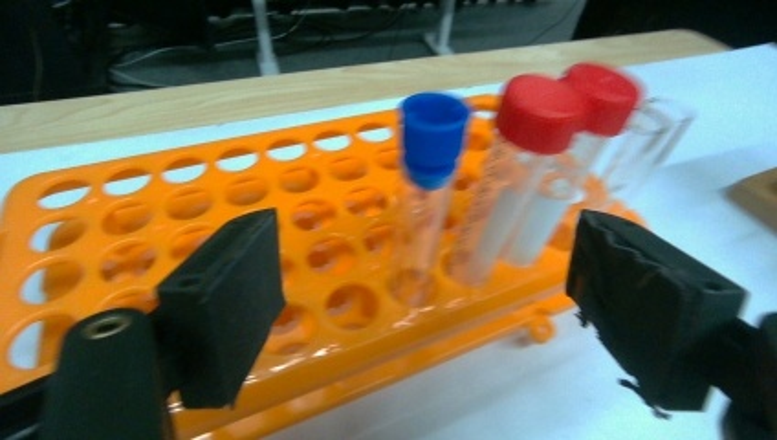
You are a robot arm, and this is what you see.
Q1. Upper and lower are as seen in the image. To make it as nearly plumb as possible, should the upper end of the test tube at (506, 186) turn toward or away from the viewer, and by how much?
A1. turn it away from the viewer by 3°

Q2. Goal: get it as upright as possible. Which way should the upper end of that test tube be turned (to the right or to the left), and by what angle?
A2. turn it left by 3°

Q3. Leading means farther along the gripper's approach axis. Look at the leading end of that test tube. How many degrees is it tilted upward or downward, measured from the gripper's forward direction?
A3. down by 56°

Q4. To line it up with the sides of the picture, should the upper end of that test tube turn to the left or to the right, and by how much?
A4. turn it left by 26°

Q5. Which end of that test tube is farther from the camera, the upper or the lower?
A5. lower

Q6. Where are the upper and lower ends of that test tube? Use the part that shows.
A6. (556, 80) and (460, 281)

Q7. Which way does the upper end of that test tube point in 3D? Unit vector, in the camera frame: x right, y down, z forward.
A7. (0.11, -0.63, -0.77)

